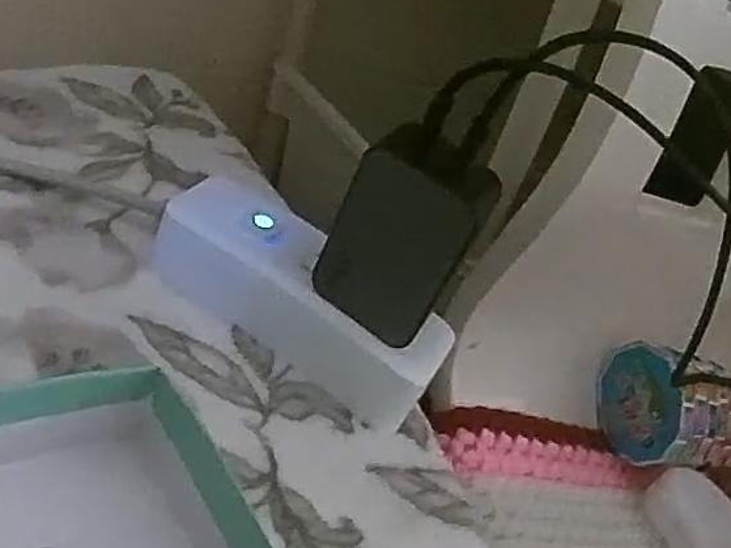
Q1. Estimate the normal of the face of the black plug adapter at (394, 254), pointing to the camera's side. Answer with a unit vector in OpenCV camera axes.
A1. (-0.37, 0.42, -0.83)

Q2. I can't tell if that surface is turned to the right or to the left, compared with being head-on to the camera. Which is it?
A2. Left

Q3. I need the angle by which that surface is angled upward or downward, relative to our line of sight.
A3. Down by 25°

